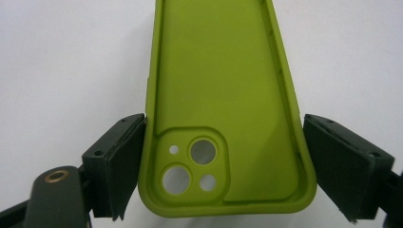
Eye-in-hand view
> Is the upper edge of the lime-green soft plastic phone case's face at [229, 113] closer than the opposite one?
no
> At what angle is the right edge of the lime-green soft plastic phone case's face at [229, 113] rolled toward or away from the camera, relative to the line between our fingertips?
away from the camera by 1°
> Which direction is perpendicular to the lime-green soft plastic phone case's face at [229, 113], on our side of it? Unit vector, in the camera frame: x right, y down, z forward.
x=0.02, y=-0.40, z=-0.91
